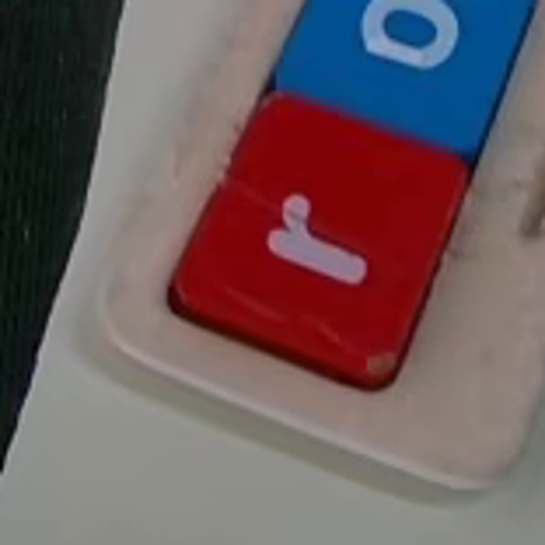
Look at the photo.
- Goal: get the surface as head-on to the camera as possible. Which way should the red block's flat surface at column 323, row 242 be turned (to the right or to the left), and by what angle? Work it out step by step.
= Normal (right, down, forward): (-0.06, -0.30, -0.95)
Result: turn it to the right by 2 degrees
